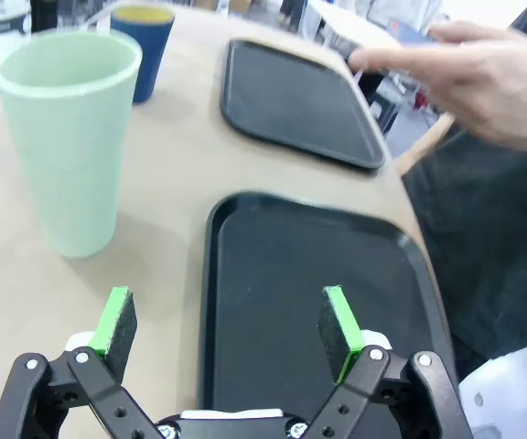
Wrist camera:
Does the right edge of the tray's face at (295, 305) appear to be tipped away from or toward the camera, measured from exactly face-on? Away
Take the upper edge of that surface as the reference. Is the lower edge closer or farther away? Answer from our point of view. Closer
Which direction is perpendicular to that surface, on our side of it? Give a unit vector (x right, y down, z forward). [0.33, -0.61, -0.73]
